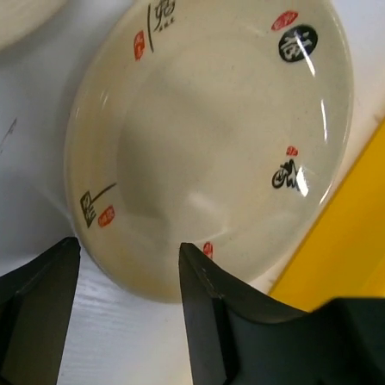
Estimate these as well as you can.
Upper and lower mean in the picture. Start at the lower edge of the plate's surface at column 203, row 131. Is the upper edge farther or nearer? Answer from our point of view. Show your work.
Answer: Normal (right, down, forward): (0.54, 0.33, -0.78)
Result: Nearer.
